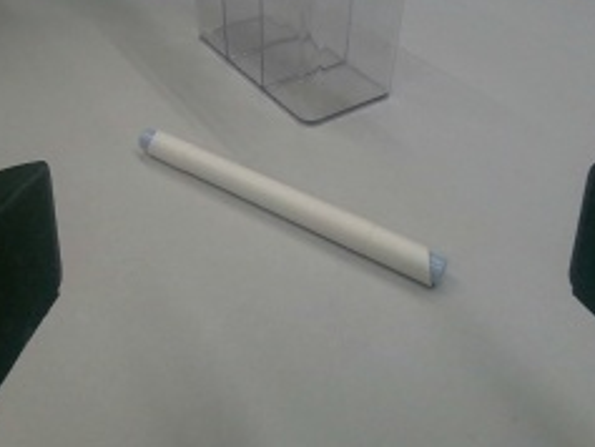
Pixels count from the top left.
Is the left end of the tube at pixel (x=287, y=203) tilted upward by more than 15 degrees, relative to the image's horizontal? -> yes
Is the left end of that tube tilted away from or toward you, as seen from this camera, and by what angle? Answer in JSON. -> {"direction": "away", "degrees": 24}
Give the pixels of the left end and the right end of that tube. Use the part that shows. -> (x=140, y=137) and (x=443, y=273)
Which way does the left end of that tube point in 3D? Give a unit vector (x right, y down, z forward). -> x=-0.85, y=-0.39, z=0.34
